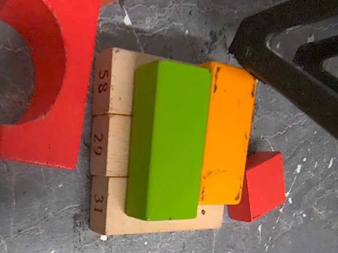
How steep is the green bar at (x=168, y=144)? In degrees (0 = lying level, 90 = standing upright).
0 degrees
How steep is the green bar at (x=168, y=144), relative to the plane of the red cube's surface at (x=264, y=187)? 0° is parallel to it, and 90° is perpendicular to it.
1 degree
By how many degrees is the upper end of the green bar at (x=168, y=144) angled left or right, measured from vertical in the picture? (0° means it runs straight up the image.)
right by 6 degrees
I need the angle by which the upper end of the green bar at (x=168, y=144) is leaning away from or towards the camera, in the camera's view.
away from the camera by 3 degrees
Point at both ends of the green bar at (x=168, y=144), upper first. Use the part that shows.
(x=177, y=60) and (x=160, y=221)
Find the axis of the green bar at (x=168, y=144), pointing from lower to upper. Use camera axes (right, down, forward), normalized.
x=0.07, y=-0.99, z=0.10
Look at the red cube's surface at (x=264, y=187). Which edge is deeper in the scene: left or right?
the right edge
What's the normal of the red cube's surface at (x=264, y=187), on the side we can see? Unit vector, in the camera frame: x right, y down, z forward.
x=0.67, y=-0.05, z=-0.74
